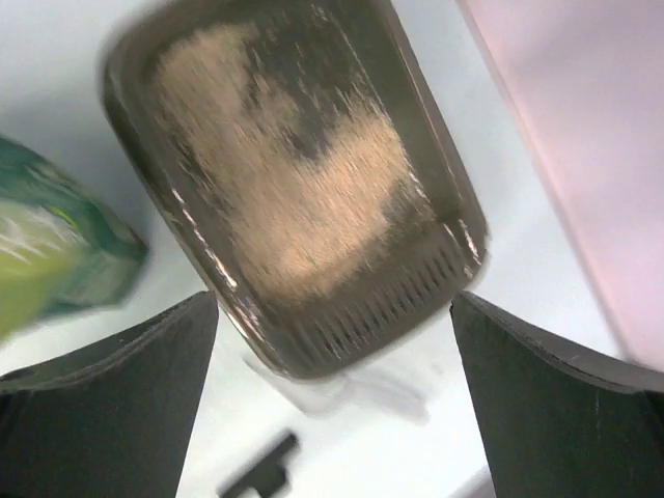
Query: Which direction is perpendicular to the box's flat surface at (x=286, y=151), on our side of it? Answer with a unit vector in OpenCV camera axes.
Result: x=0.22, y=0.10, z=-0.97
